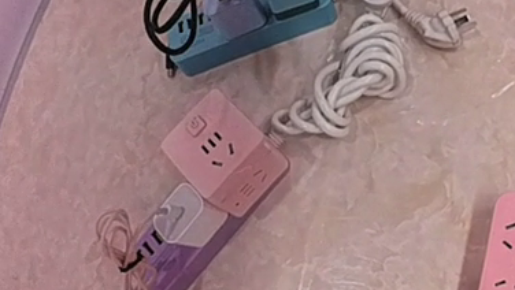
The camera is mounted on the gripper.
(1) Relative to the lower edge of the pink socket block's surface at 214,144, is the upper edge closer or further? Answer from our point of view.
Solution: Further.
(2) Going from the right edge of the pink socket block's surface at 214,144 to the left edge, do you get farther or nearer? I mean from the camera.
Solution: Farther.
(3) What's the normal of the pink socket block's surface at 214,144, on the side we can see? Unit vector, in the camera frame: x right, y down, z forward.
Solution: (-0.32, -0.32, -0.89)
